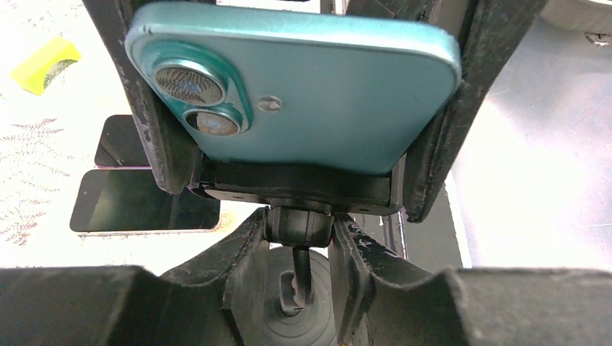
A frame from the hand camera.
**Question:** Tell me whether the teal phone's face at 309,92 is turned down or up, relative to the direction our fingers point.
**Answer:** down

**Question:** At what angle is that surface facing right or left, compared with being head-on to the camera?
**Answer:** 7 degrees left

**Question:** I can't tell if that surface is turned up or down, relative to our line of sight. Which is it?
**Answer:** down

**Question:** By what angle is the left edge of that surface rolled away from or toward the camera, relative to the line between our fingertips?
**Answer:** 4 degrees away

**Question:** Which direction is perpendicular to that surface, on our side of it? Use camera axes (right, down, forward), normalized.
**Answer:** (-0.08, 0.92, -0.39)

